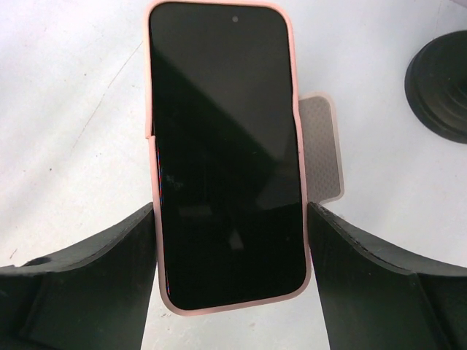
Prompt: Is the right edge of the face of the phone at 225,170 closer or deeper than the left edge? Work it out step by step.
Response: Normal (right, down, forward): (0.19, -0.03, -0.98)
Result: deeper

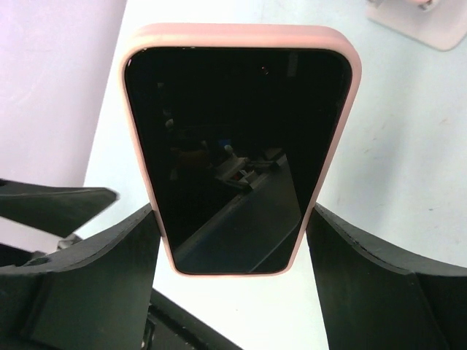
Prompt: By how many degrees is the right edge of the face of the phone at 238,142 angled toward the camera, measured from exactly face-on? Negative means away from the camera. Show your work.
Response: Normal (right, down, forward): (0.05, 0.71, -0.71)
Result: -4

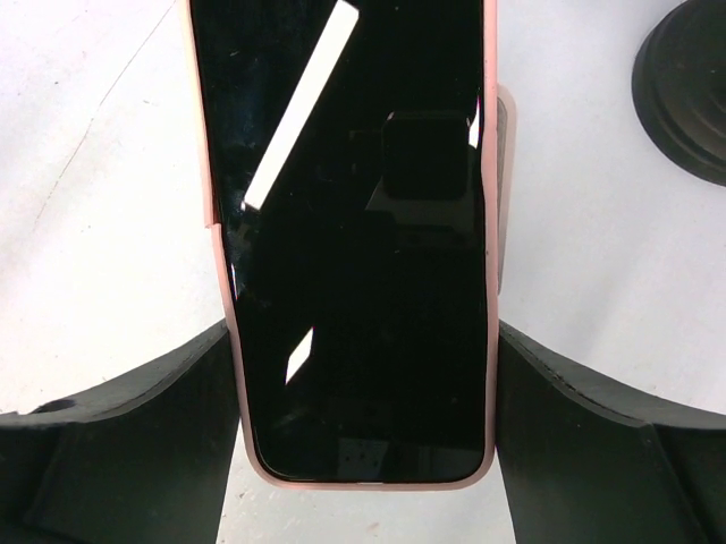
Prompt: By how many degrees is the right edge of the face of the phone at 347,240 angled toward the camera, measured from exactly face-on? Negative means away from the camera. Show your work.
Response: Normal (right, down, forward): (-0.04, 0.18, -0.98)
Result: 4

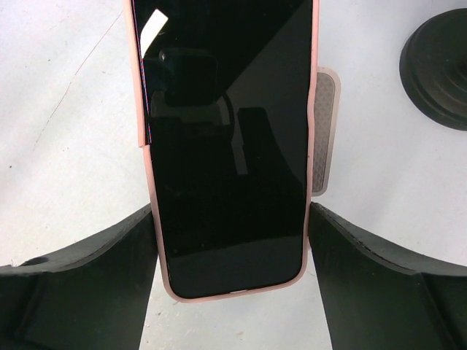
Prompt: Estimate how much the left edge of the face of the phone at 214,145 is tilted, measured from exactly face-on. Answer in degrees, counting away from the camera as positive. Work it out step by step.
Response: Normal (right, down, forward): (0.13, 0.25, -0.96)
Result: -4

